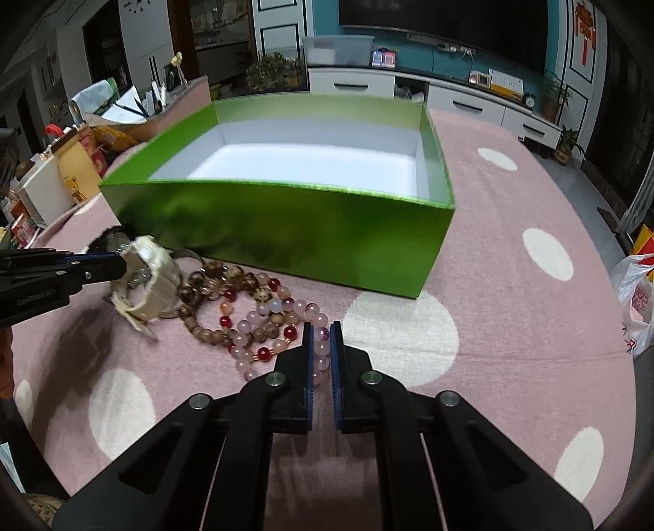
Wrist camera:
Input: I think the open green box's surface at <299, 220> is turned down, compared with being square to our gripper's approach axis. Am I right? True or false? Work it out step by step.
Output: Normal (right, down, forward): [-0.28, 0.75, -0.59]
Fingers: [-0.01, -0.26, 0.97]
Result: True
